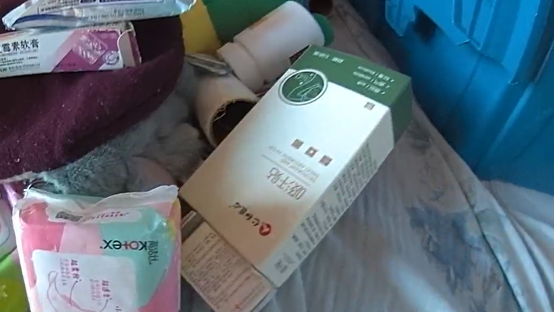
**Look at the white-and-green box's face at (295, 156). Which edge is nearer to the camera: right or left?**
Right

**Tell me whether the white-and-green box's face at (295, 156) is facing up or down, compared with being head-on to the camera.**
Up

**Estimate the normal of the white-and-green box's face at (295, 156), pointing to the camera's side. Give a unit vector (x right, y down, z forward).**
x=-0.33, y=-0.55, z=-0.77

